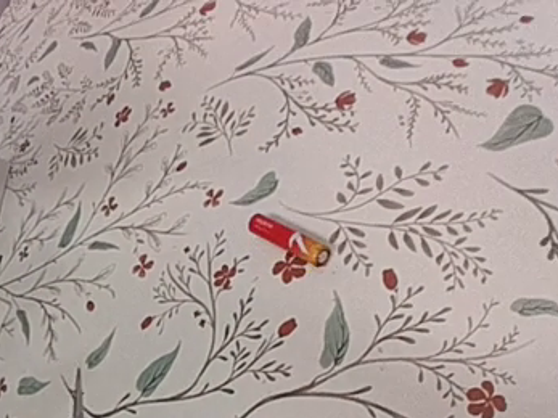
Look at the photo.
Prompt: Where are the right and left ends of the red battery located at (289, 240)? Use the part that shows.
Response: (328, 260) and (250, 219)

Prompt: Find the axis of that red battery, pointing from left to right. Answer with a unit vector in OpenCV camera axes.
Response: x=0.71, y=0.32, z=-0.63

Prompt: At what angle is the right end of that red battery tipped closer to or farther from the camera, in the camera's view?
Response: 37 deg closer to the camera

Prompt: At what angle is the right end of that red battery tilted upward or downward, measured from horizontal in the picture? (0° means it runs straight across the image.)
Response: 28 deg downward

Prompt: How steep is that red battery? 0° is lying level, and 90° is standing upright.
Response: 1 deg

